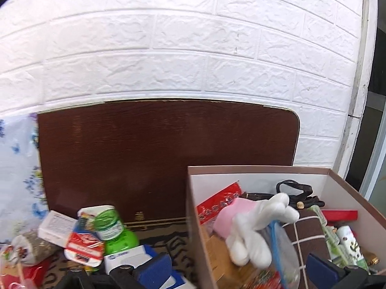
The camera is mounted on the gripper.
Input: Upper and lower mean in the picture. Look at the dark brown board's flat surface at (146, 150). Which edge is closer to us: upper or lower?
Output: Upper.
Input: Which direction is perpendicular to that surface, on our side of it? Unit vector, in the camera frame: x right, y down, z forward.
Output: x=0.19, y=0.27, z=-0.94
